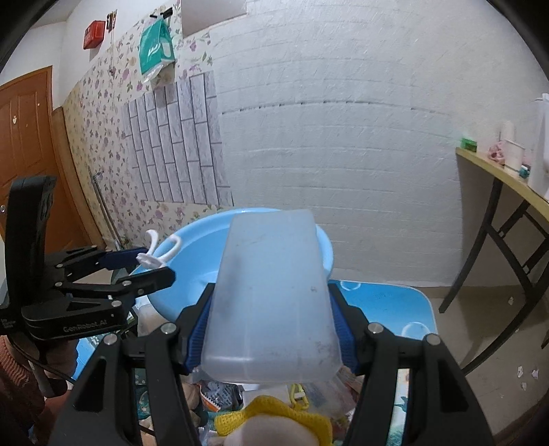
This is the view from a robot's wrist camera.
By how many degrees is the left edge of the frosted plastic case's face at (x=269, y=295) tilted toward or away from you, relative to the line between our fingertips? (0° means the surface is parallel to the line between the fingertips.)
5° away from me

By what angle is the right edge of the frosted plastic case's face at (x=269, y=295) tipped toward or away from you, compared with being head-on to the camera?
7° toward me

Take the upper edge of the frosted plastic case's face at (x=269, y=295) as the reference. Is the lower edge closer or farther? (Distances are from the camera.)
Closer

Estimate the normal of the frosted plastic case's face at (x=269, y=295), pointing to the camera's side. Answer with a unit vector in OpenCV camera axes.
[-0.08, -0.79, -0.60]

